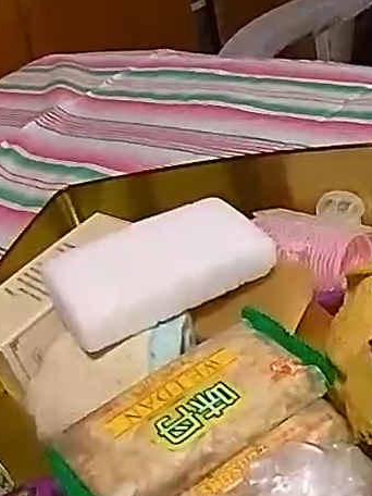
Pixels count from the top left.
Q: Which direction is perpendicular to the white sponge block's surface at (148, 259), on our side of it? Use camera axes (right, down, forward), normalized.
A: x=-0.10, y=-0.81, z=-0.57
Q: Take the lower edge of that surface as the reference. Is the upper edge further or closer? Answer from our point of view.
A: Further
